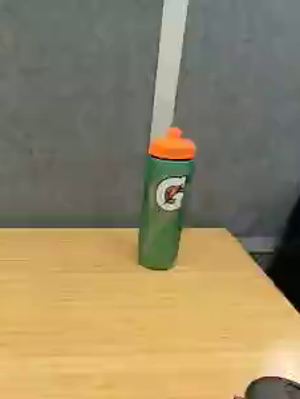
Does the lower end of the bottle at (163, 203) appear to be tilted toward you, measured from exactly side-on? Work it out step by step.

Ends: lower (153, 269); upper (175, 127)
Axis, upper to lower (right, down, forward): (-0.10, 0.95, 0.29)
Result: No

